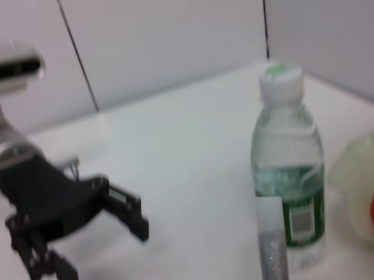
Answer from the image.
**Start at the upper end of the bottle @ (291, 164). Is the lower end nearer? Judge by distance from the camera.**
no

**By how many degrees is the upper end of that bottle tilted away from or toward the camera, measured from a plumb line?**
away by 9 degrees

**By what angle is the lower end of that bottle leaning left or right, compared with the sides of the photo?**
right by 10 degrees

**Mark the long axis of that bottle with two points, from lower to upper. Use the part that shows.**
(310, 270) and (274, 65)

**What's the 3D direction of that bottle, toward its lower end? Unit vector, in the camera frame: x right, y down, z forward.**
(0.25, 0.92, 0.30)

